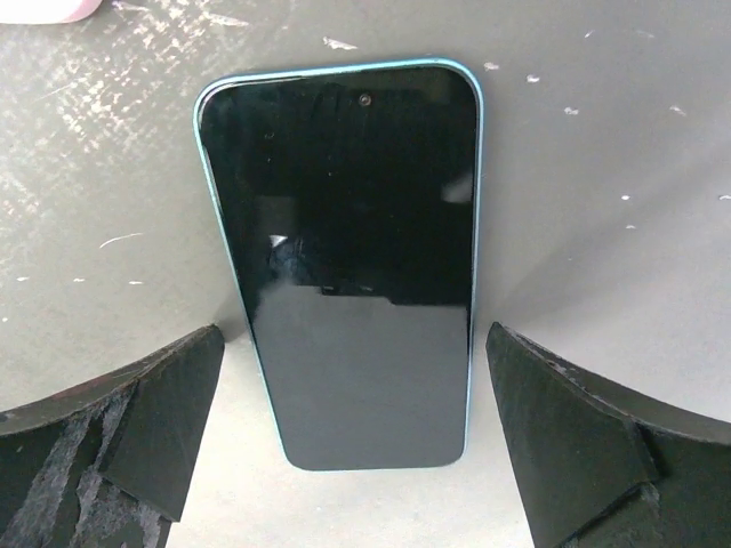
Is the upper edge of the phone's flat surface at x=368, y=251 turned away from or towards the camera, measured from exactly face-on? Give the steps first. Normal (right, down, forward): x=0.03, y=0.52, z=-0.85
Result: towards
